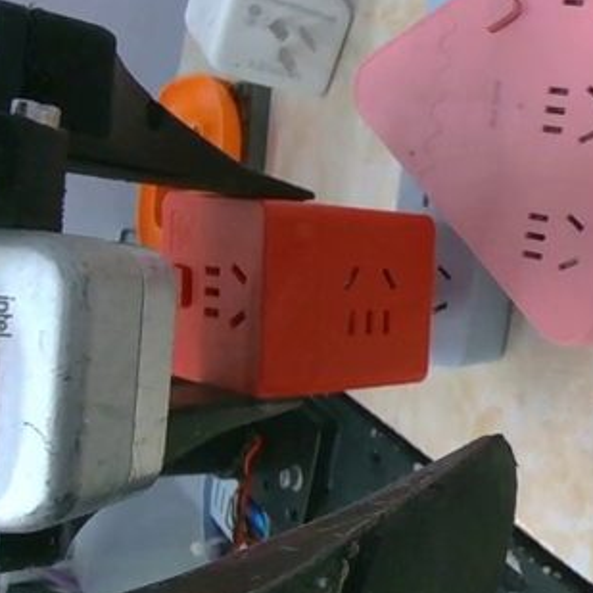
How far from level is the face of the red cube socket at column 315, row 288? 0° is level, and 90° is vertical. 83 degrees
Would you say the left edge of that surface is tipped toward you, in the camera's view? yes
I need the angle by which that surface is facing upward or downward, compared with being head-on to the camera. downward by 6 degrees
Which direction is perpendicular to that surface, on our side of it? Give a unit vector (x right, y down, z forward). x=0.48, y=0.09, z=-0.87
